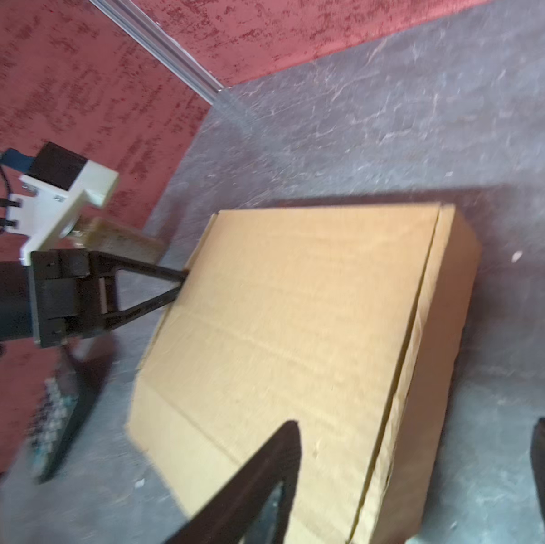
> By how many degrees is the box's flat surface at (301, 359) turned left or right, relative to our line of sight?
left by 48 deg
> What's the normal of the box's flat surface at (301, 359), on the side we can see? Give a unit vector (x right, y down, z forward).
[-0.77, -0.38, -0.52]
